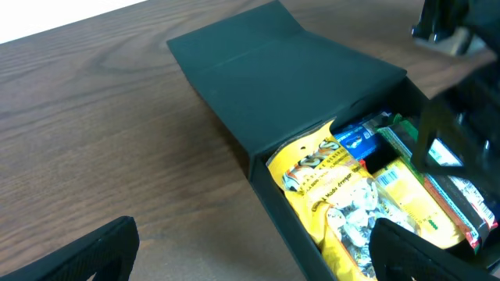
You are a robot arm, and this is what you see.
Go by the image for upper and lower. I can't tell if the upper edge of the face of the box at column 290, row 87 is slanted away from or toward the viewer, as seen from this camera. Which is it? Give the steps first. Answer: Normal (right, down, forward): (-0.14, -0.69, -0.71)
Result: away from the viewer
